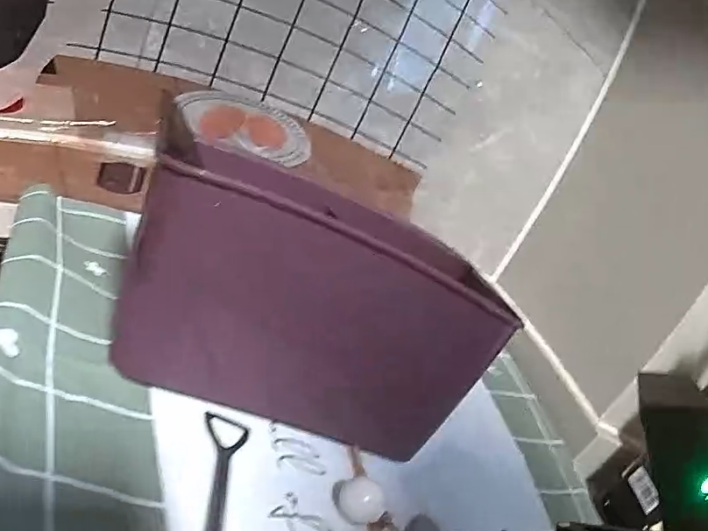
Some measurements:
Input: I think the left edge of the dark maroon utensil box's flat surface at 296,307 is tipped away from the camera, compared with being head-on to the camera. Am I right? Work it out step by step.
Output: Normal (right, down, forward): (0.26, 0.45, -0.86)
Result: Nope.
